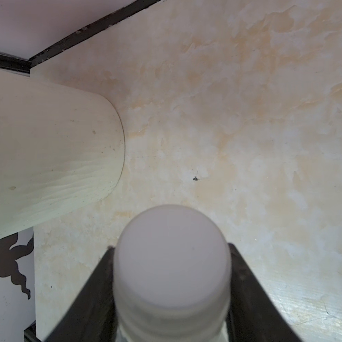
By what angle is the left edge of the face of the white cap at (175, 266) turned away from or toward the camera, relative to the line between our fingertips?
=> 0°
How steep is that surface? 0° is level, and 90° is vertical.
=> 62°
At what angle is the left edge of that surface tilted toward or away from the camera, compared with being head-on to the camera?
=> 1° toward
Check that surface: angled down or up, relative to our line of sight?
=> Up
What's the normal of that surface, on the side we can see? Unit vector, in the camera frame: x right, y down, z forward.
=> x=0.00, y=-0.72, z=-0.69
